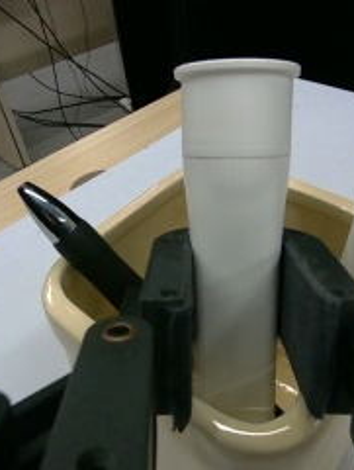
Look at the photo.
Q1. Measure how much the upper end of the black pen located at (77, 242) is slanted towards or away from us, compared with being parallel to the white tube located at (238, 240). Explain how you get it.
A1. Ends: upper (21, 184); lower (131, 297)
Axis, lower to upper (right, down, forward): (-0.60, -0.72, -0.36)
Other ends: upper (241, 60); lower (234, 421)
Other axis, lower to upper: (-0.01, -0.97, -0.22)
Result: 0 degrees

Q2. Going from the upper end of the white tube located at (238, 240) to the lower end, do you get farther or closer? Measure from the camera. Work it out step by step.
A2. Ends: lower (234, 421); upper (241, 60)
Axis, upper to lower (right, down, forward): (0.01, 0.97, 0.22)
Result: farther

